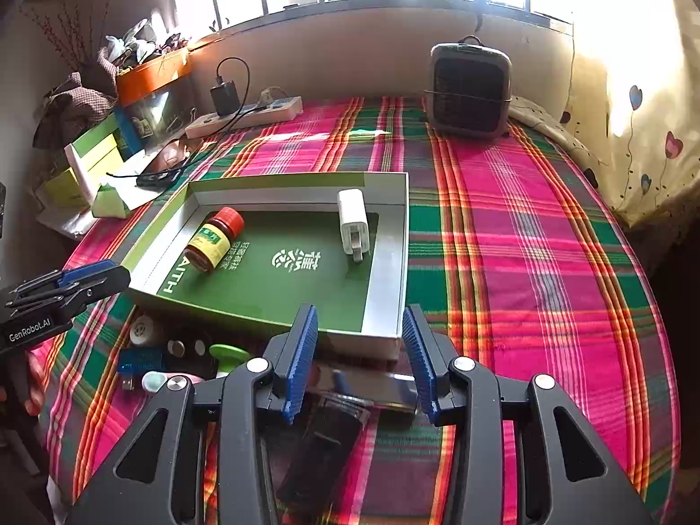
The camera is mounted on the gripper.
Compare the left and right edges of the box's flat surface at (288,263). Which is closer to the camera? right
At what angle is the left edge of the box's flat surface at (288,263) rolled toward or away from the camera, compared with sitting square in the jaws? 5° away
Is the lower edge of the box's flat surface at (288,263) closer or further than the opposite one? closer
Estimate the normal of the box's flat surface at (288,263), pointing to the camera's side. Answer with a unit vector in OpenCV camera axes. [-0.11, -0.63, -0.77]
